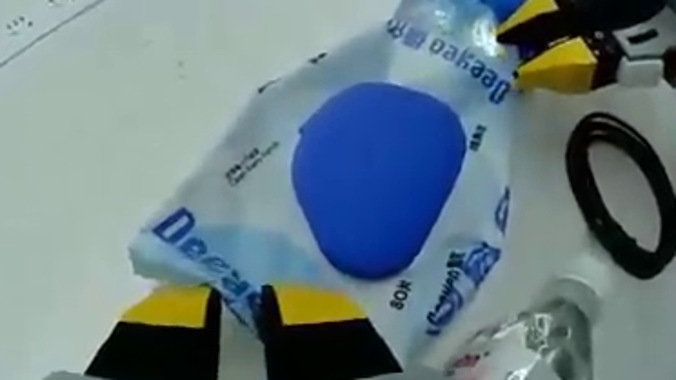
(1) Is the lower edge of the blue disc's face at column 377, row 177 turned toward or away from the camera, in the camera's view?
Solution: Toward
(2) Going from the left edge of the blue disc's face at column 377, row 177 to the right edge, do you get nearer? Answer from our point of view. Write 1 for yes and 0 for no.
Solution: 0
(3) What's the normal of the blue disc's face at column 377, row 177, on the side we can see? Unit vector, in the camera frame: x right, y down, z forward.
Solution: [0.30, -0.45, -0.84]
